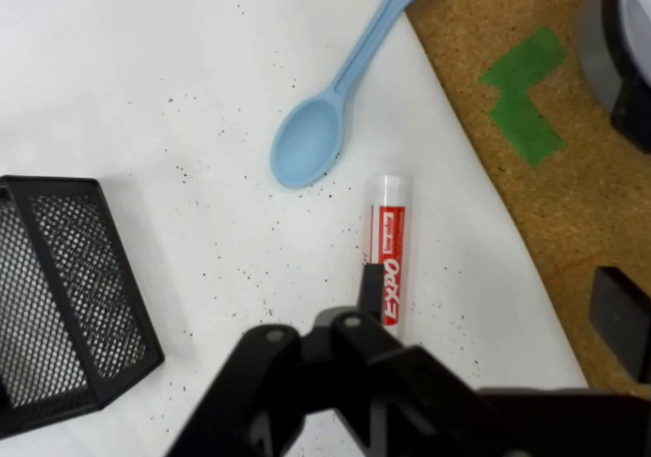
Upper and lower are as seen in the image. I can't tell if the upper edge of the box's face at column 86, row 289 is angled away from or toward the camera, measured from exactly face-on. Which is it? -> Away.
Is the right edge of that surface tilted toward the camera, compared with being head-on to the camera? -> No.
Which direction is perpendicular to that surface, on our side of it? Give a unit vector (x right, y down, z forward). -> x=0.93, y=-0.28, z=-0.23
